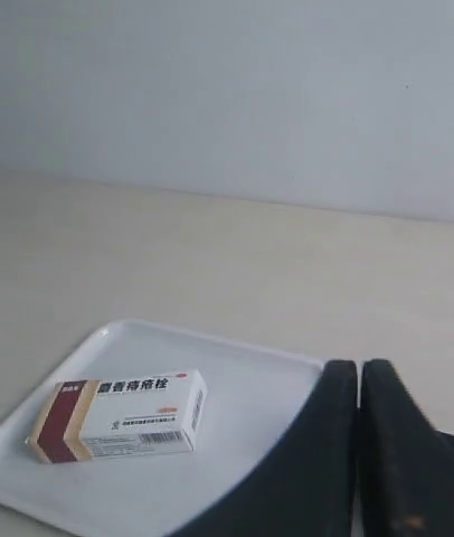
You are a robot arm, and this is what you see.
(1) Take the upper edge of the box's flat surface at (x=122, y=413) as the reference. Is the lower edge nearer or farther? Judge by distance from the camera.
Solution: Nearer
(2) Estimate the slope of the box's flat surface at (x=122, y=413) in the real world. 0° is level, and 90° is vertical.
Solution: 2 deg
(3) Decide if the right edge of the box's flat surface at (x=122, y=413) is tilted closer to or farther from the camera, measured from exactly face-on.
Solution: Closer
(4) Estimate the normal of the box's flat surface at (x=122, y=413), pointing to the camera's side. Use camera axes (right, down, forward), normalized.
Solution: (-0.24, -0.75, -0.62)
